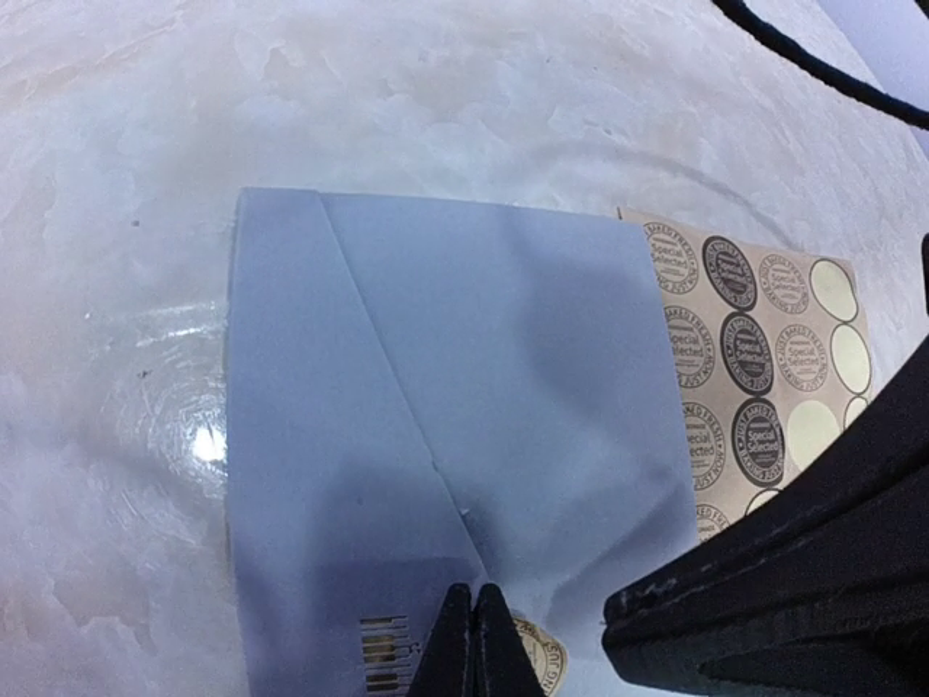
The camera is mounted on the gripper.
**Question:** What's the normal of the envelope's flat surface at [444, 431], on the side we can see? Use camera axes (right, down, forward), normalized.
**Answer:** (0.30, -0.31, -0.90)

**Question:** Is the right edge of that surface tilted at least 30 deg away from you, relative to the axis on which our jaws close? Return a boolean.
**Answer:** False

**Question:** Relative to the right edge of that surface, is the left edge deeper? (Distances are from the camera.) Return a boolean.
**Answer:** False

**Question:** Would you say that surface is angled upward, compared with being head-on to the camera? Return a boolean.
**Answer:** True

